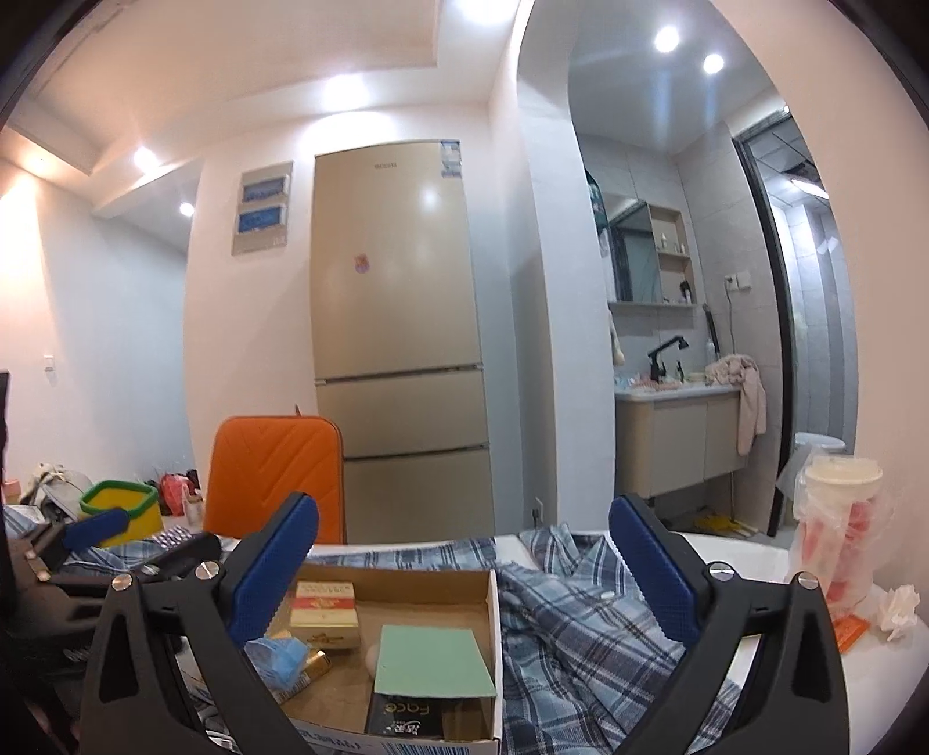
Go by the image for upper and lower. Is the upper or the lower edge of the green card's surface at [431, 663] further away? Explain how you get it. Normal (right, down, forward): x=0.10, y=-0.97, z=0.20
Result: the upper edge
